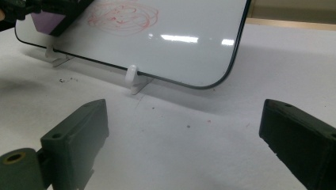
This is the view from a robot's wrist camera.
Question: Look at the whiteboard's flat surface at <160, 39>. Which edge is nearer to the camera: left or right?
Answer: Right

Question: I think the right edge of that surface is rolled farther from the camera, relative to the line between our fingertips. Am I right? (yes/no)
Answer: No

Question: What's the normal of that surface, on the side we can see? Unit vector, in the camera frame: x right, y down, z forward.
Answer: [-0.41, -0.04, -0.91]

